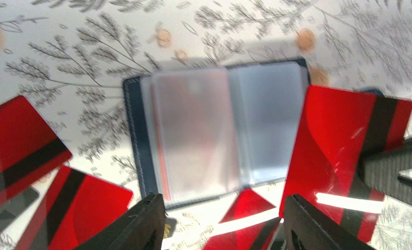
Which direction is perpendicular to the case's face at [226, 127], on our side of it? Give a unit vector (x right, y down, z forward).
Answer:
(0.21, -0.01, -0.98)
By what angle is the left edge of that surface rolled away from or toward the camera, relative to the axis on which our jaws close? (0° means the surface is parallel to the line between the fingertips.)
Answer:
17° toward the camera
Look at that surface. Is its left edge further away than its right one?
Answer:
no
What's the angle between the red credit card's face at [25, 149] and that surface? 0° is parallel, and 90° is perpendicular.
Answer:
0°
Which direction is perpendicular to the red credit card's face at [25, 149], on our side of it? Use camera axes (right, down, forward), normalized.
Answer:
(0.21, -0.01, -0.98)
